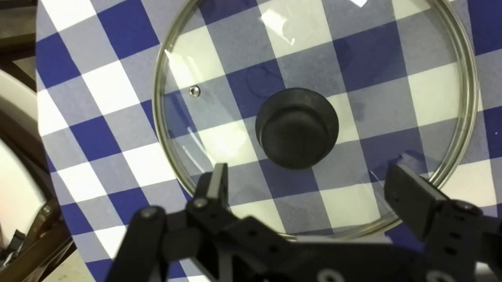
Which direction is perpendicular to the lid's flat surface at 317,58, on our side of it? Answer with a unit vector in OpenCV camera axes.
x=-0.21, y=0.35, z=-0.91
